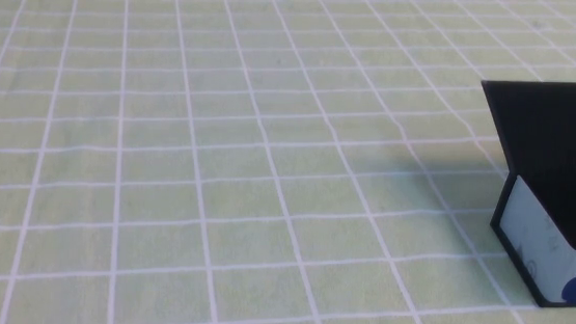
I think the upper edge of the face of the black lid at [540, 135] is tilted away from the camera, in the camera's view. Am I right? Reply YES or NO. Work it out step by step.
Normal (right, down, forward): (0.05, -0.65, -0.75)
Result: YES
